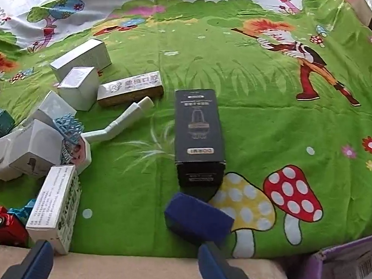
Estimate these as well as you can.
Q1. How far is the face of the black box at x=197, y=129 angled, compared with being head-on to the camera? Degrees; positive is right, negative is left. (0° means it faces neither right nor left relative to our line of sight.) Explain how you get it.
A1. Normal (right, down, forward): [-0.06, -0.62, -0.78]
Result: -2

